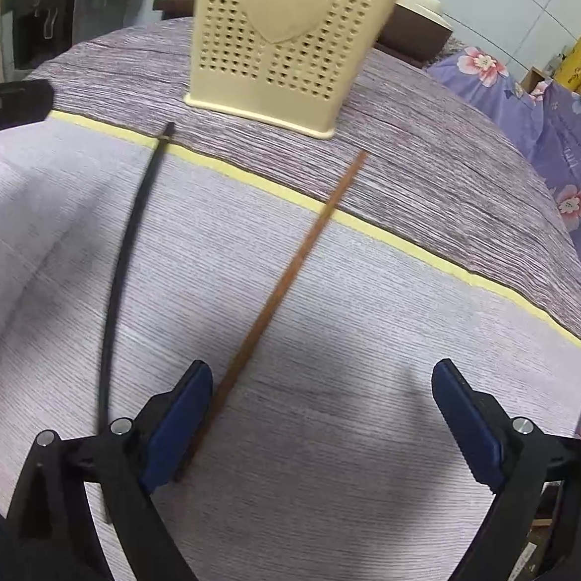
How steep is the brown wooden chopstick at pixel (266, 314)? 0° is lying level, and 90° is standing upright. 0°
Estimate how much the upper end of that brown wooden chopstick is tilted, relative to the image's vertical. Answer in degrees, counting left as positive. -30
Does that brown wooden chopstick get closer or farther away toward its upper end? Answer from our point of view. farther away
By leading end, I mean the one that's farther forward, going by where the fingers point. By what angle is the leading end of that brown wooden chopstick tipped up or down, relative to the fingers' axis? up by 37°
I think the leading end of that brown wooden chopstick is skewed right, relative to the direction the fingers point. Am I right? yes
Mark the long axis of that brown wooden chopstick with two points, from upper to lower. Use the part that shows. (364, 151) and (176, 480)
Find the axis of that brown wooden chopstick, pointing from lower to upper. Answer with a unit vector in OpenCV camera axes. (0.42, -0.75, 0.51)
